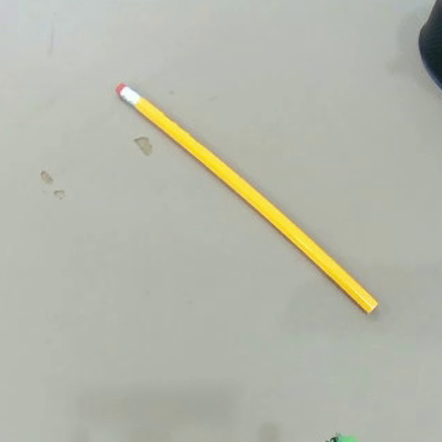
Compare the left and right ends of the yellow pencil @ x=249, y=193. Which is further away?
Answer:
Left.
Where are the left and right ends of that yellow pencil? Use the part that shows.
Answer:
x=118, y=86 and x=373, y=308
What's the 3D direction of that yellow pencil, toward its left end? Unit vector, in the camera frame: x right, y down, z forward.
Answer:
[-0.72, -0.65, 0.26]
